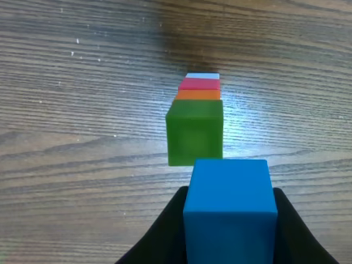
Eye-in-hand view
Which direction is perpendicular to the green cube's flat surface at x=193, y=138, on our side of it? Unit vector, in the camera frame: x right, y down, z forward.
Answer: [-0.19, 0.38, -0.91]
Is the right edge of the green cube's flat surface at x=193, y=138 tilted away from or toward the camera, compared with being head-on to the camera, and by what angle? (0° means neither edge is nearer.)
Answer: 8 degrees toward the camera
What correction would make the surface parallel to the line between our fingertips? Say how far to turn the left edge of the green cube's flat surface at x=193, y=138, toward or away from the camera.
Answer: Turn it 4 degrees away from the camera
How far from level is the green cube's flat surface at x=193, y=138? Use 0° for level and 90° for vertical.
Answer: 2 degrees
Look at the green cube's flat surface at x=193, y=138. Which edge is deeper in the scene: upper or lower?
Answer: The lower edge
